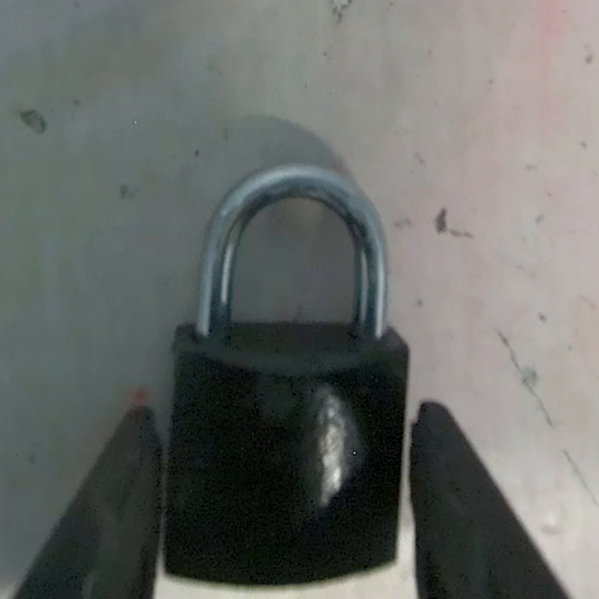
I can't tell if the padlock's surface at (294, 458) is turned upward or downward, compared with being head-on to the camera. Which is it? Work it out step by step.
Normal (right, down, forward): [0.18, 0.30, -0.94]
Result: down

